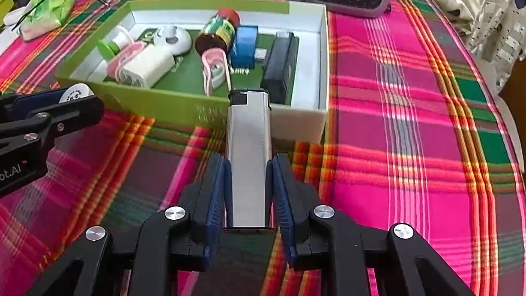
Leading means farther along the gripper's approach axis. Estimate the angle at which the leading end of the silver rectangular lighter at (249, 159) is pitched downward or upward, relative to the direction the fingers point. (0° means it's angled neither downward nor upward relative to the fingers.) 41 degrees upward.
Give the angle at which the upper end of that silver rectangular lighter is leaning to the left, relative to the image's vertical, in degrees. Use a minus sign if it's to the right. 1
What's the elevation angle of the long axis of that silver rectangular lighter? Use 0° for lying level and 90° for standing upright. 10 degrees.
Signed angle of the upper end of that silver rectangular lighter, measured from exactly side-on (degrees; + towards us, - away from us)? -22
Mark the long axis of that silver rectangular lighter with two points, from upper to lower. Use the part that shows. (248, 89) and (250, 228)
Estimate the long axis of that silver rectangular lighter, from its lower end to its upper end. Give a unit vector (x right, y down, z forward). (-0.04, -0.92, 0.39)
